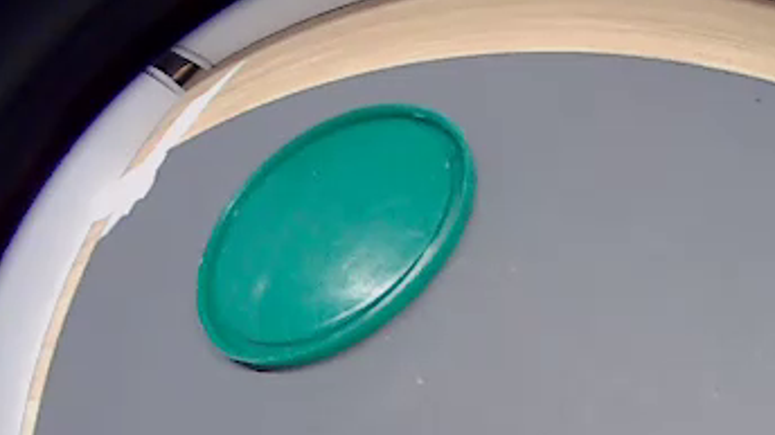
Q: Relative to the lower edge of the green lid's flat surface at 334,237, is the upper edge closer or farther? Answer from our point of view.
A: Farther.
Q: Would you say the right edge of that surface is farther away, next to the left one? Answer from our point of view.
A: No.
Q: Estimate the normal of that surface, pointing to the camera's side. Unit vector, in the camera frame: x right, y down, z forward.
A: [-0.40, -0.50, -0.77]
